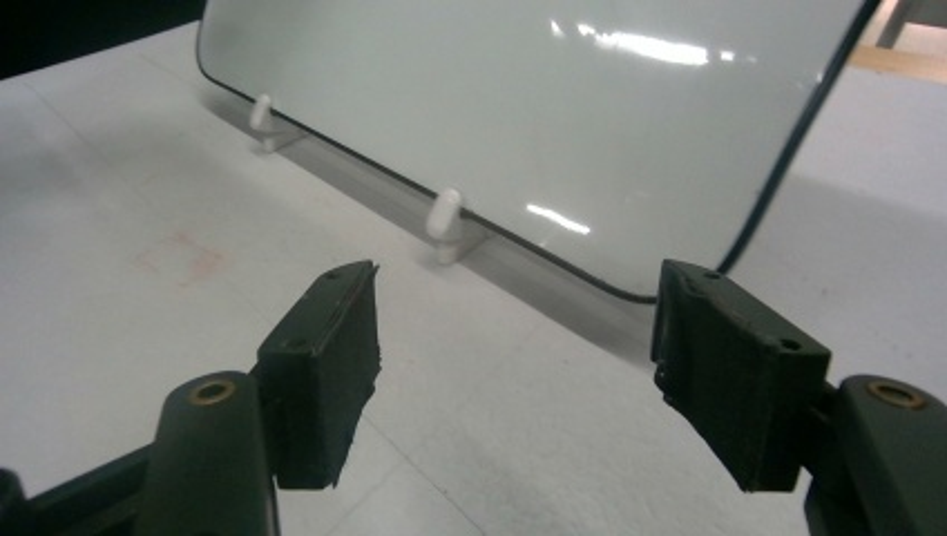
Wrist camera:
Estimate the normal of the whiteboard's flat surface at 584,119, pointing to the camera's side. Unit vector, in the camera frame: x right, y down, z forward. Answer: x=-0.56, y=-0.01, z=-0.83
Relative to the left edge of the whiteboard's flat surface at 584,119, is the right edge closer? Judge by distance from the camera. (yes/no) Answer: Yes.
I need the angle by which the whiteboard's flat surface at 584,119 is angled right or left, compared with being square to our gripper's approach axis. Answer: Left by 36°.
